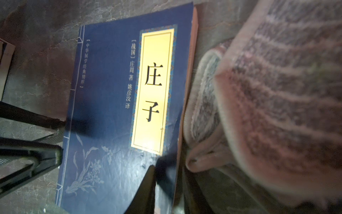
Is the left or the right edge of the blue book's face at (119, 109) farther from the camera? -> The left edge.
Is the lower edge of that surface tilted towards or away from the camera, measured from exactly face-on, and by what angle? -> Towards the camera by 1°.
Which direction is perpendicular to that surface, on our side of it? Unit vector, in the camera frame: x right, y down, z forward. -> x=-0.33, y=-0.03, z=-0.94
